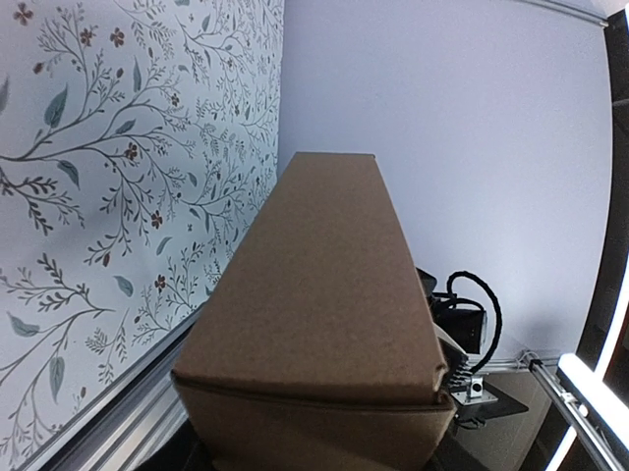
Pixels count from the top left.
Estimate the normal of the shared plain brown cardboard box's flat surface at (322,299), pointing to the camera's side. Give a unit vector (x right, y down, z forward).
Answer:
x=-0.01, y=-0.88, z=-0.47
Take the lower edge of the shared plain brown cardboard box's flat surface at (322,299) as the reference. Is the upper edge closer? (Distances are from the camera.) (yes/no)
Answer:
No
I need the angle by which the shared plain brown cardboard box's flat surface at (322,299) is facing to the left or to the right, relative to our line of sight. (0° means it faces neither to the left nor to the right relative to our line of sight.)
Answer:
Right by 1°
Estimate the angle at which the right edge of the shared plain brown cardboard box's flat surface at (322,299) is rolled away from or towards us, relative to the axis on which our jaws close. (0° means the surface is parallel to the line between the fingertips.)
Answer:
Towards by 1°
